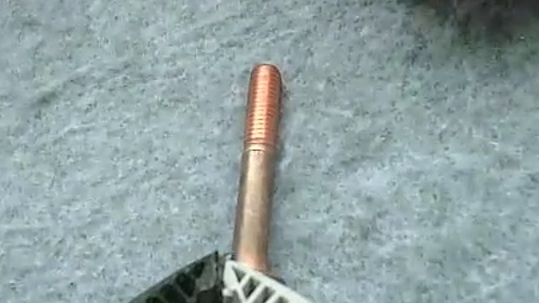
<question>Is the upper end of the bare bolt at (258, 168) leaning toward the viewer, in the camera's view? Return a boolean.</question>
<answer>False</answer>
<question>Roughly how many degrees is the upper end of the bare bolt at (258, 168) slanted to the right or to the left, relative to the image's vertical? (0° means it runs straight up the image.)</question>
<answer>6° right</answer>
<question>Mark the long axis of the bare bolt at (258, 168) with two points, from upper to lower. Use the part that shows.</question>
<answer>(269, 64) and (247, 271)</answer>
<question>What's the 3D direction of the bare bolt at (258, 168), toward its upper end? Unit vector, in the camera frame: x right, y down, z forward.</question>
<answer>[0.09, -0.89, 0.44]</answer>
